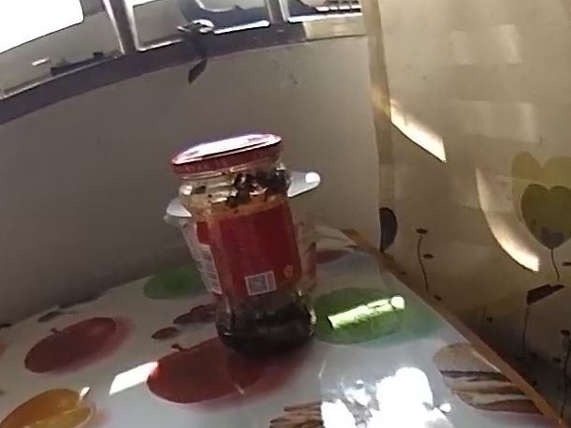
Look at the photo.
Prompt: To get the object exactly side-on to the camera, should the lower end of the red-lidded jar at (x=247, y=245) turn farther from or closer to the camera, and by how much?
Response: Turn it closer to the camera by 17 degrees.

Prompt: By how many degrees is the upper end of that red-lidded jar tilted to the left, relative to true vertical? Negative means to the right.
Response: 1

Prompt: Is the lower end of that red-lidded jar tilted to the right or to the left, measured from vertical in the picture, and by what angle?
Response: Right by 15 degrees.

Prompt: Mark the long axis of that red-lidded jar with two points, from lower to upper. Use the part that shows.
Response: (x=274, y=354) and (x=218, y=139)

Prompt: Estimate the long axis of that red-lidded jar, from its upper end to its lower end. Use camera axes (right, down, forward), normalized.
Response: x=0.20, y=0.95, z=0.24

